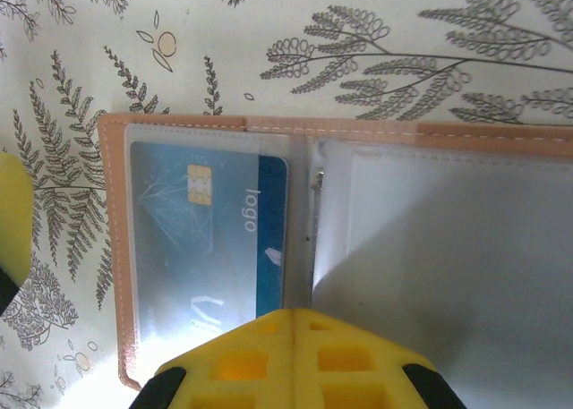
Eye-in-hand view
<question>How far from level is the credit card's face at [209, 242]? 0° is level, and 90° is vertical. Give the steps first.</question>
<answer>Normal (right, down, forward): [-0.45, 0.21, -0.87]
Up: [-0.44, 0.20, -0.88]
Result: 1°</answer>
